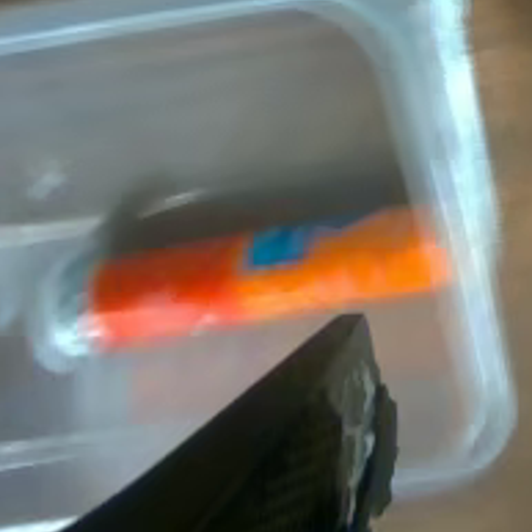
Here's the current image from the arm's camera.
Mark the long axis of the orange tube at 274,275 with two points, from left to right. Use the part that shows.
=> 80,311 and 445,243
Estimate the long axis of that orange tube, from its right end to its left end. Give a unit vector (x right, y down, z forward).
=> (-0.89, 0.14, 0.44)
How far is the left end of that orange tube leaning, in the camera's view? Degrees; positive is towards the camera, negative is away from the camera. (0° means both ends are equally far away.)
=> -27
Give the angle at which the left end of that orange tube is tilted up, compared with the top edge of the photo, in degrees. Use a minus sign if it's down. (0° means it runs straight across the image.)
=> -11
